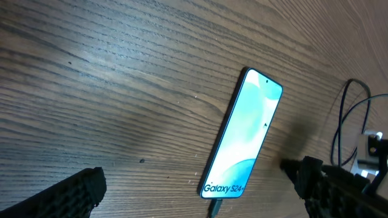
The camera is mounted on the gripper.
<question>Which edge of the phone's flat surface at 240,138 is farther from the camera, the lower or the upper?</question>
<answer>Lower</answer>
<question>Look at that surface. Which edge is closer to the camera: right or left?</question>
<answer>Left</answer>
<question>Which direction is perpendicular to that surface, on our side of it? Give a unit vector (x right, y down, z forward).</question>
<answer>(0.51, 0.24, -0.83)</answer>
